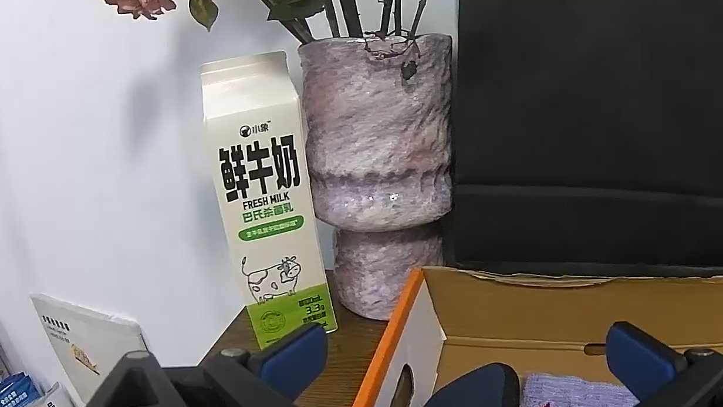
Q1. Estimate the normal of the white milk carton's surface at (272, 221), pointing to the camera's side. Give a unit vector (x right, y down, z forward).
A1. [0.32, 0.28, -0.91]

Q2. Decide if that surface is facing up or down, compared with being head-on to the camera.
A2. Down

